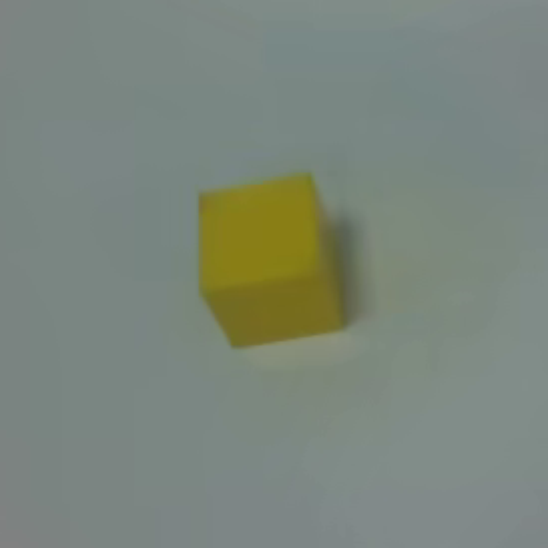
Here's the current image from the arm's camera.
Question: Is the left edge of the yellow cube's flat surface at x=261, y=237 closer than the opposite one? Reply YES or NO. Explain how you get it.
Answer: Normal (right, down, forward): [-0.24, -0.56, -0.80]
Result: NO

